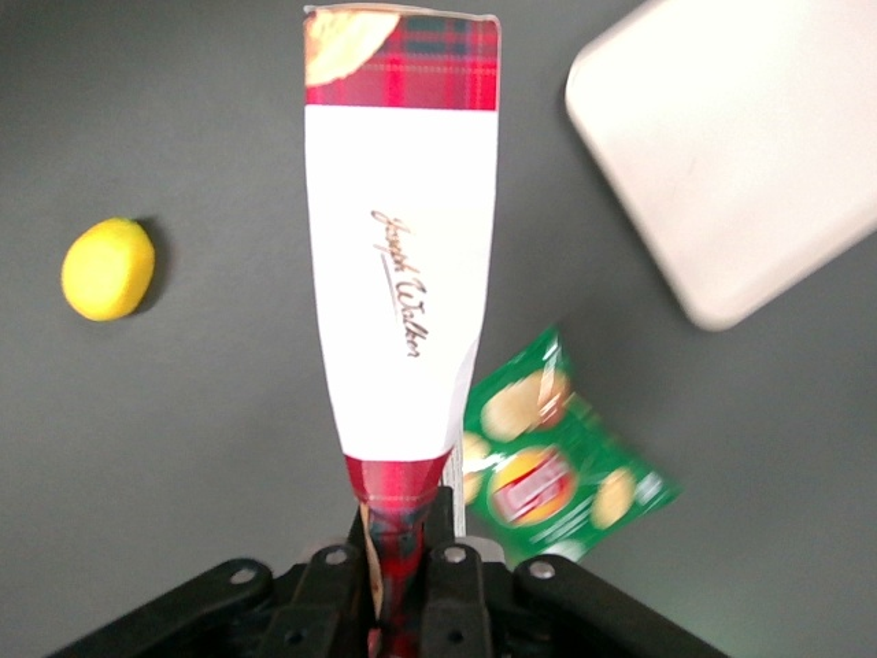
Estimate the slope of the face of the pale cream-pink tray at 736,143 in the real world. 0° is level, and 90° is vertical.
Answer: 4 degrees.
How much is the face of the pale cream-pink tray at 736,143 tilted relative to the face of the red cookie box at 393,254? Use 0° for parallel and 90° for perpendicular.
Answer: 7 degrees.
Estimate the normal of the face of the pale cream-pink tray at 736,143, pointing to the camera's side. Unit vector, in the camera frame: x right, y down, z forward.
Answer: [-0.01, 0.20, -0.98]
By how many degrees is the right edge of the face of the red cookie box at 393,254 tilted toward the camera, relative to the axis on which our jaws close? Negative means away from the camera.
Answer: -6
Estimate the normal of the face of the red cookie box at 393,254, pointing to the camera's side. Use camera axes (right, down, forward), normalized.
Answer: [0.10, 0.14, -0.98]
